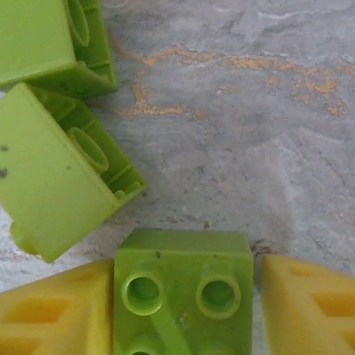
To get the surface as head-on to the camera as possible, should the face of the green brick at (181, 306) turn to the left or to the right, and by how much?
Turn it right by 3 degrees.
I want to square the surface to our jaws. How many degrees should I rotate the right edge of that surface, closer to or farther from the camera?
Turn it farther from the camera by 2 degrees.
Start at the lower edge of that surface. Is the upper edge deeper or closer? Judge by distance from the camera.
Closer.
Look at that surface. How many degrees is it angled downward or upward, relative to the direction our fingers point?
Up by 26 degrees.
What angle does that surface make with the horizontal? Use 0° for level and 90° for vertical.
2 degrees.
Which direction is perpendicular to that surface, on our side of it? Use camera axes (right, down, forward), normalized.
x=-0.06, y=0.10, z=-0.99
